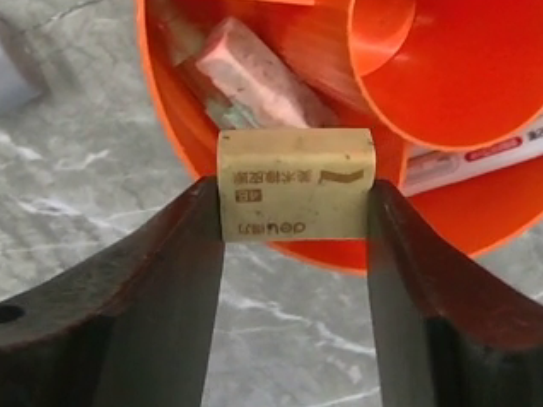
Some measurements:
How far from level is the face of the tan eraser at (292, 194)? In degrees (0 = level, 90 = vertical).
24 degrees
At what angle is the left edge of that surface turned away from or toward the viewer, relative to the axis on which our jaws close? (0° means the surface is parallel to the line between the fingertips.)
toward by 1 degree
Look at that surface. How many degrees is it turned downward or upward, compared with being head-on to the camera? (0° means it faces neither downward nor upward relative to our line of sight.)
down by 37 degrees
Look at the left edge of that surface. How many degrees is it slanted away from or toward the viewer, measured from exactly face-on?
away by 1 degree
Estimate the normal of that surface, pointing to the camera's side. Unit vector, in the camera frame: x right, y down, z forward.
(-0.04, 0.61, -0.79)
